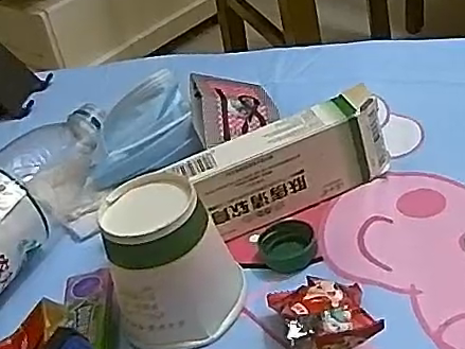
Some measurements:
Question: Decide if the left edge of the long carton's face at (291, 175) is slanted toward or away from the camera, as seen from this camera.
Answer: toward

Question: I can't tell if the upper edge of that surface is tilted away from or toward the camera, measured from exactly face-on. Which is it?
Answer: toward

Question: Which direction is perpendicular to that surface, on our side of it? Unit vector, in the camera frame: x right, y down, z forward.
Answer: x=0.25, y=0.42, z=-0.87

